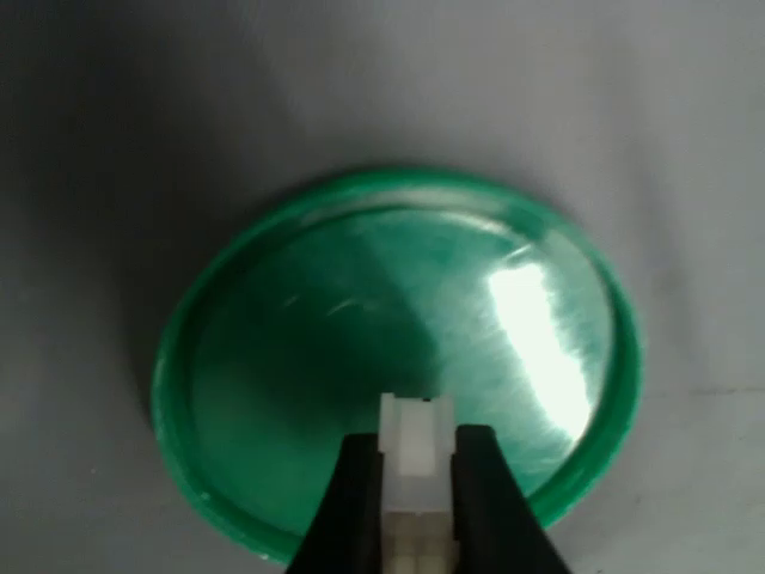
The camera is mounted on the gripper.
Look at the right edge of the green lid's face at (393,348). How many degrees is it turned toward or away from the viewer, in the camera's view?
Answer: 6° away.
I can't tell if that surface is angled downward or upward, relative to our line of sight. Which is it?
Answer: Down.
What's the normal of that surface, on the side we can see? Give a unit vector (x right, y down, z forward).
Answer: x=0.07, y=0.48, z=-0.88
